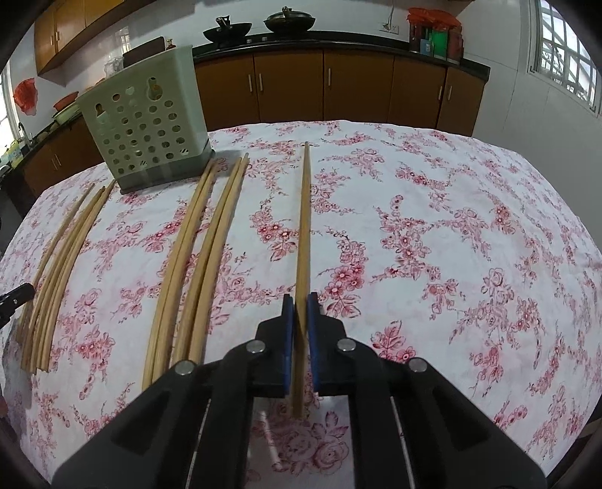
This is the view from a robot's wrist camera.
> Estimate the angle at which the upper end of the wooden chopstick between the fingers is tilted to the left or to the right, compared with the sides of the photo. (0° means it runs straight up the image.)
right by 2 degrees
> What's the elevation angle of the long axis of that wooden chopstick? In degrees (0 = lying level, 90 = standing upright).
0 degrees
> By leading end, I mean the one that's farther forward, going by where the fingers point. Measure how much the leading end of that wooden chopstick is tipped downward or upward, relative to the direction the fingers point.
up by 35 degrees
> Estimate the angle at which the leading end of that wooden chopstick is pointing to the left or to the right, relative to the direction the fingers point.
right by 3 degrees
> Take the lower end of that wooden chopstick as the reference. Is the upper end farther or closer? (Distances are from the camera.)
farther
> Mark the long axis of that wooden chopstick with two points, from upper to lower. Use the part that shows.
x=307, y=142 and x=297, y=418
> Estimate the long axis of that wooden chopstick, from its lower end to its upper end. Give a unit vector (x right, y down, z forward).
x=0.03, y=-0.76, z=0.64
